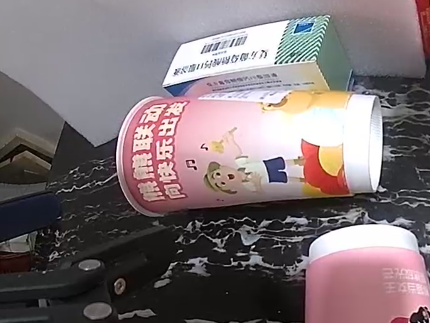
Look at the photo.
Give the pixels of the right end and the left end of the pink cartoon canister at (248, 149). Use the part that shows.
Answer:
(382, 144) and (116, 167)
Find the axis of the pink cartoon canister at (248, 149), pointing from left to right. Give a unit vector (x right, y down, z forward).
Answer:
x=0.88, y=-0.06, z=-0.46
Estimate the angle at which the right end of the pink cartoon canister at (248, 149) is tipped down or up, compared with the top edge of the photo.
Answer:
Up by 5 degrees
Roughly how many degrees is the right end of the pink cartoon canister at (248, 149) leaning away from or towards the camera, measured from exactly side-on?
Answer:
Towards by 26 degrees
